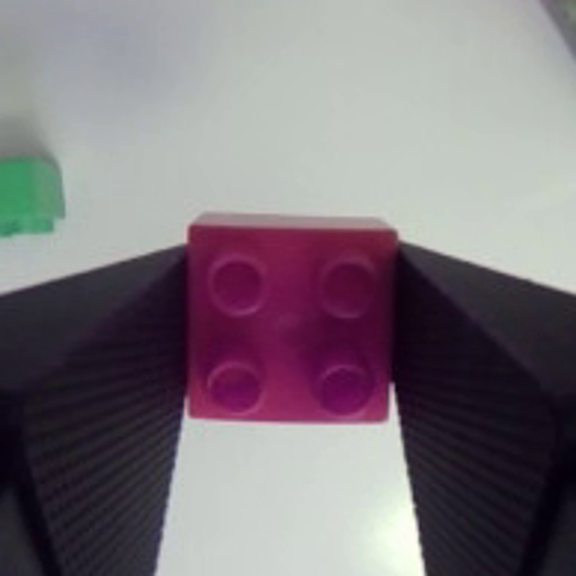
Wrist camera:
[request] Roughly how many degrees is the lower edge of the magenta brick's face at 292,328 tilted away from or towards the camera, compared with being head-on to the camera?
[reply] 17° away from the camera.
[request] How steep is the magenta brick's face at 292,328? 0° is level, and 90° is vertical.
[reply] 9°.
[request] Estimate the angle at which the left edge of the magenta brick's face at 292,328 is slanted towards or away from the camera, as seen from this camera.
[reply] 1° towards the camera.
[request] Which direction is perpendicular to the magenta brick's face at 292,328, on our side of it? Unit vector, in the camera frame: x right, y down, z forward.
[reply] x=0.02, y=0.23, z=-0.97
